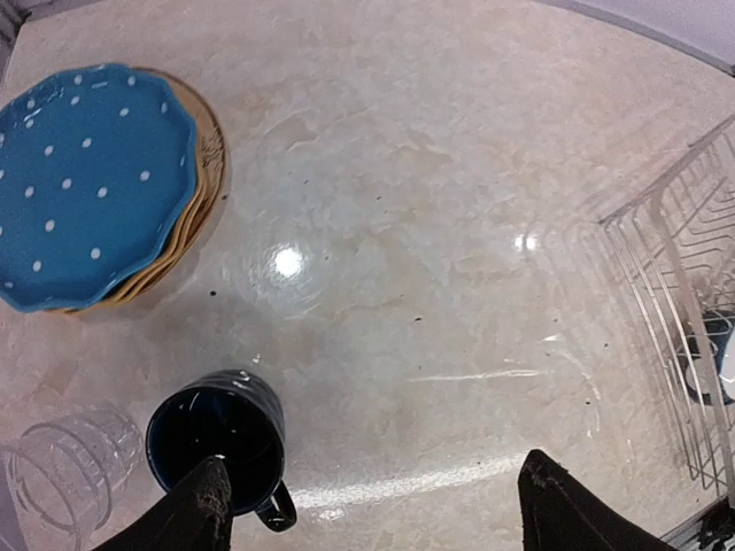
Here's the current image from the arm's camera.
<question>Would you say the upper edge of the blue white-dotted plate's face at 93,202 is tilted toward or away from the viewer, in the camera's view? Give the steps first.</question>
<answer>Normal (right, down, forward): x=0.26, y=-0.22, z=-0.94
Result: away from the viewer</answer>
